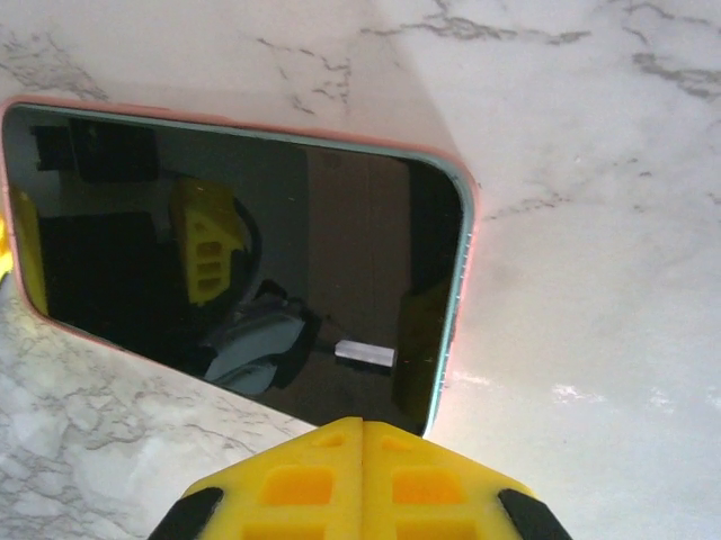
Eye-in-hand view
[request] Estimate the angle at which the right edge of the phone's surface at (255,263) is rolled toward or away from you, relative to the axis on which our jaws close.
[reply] 18 deg toward
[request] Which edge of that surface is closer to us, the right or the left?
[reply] right
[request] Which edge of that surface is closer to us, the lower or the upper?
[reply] upper
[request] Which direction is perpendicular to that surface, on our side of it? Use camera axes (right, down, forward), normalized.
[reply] (-0.32, 0.29, -0.90)
